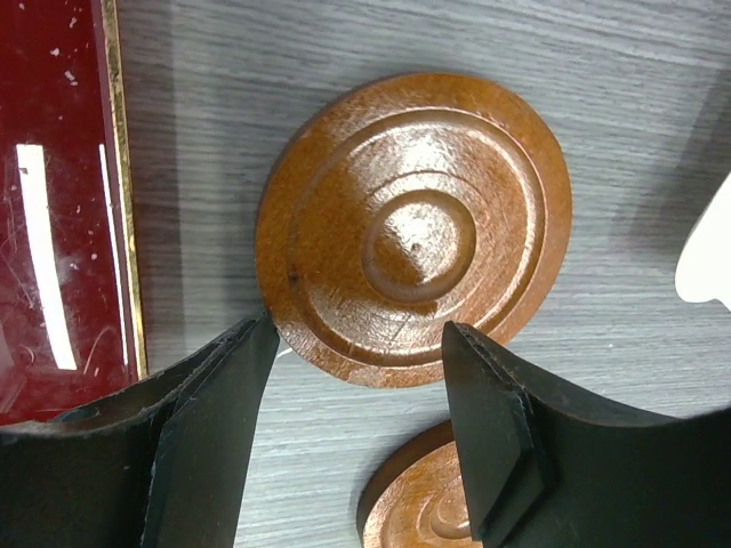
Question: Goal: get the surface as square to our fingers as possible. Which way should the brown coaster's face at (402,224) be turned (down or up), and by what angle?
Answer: Turn it 27° down.

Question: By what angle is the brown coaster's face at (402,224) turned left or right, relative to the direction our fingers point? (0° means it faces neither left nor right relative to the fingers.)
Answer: 14° right.

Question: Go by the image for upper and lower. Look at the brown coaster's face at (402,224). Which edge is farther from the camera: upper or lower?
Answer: The lower edge.

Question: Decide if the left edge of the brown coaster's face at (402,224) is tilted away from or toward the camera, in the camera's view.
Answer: Toward the camera.

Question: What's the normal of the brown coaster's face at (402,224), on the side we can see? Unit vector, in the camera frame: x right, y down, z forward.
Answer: [0.23, 0.38, -0.90]

